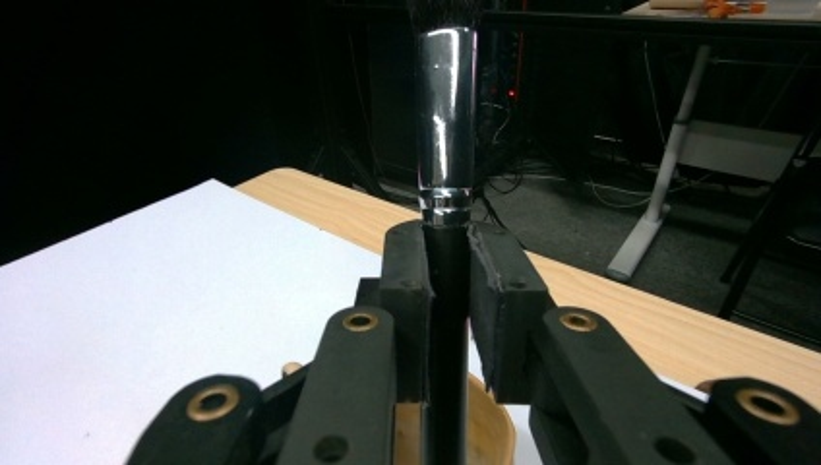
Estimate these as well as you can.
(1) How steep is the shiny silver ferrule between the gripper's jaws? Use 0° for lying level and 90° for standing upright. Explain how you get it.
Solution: Ends: upper <447, 28>; lower <445, 225>
Axis, lower to upper (right, down, forward): (-0.01, -0.97, -0.25)
Up: (-0.01, -0.82, -0.57)
Result: 70°.
